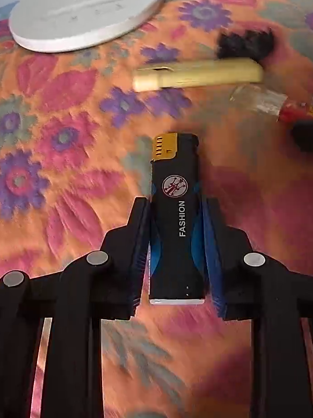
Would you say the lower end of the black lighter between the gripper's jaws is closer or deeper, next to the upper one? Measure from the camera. closer
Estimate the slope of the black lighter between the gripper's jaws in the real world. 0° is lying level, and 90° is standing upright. 1°
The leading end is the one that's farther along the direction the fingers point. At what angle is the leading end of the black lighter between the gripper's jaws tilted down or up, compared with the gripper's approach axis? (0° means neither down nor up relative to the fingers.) up by 39°
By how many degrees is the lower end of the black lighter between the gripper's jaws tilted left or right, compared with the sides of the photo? right by 3°
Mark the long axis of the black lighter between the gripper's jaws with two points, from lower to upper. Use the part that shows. column 181, row 304 and column 171, row 132
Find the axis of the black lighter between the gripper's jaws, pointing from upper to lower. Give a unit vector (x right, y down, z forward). (0.02, 0.93, -0.36)
